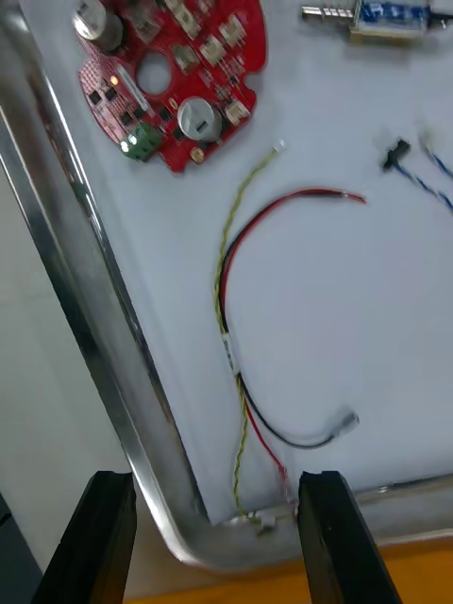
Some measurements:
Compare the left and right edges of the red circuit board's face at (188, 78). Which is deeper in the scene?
left

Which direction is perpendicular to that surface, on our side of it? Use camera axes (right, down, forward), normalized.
x=-0.27, y=0.33, z=-0.90

